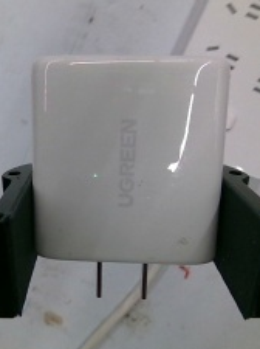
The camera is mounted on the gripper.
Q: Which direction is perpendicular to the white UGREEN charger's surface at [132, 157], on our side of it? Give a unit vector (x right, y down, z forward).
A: (0.05, 0.14, -0.99)
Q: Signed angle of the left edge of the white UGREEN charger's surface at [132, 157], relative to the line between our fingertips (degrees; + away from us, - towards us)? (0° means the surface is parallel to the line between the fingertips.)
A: 4
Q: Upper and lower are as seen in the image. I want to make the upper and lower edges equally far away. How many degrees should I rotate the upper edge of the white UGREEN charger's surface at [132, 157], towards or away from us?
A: turn it 5° away from us
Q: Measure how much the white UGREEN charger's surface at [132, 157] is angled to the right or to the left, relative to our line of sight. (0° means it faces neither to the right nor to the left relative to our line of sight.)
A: 3° to the right
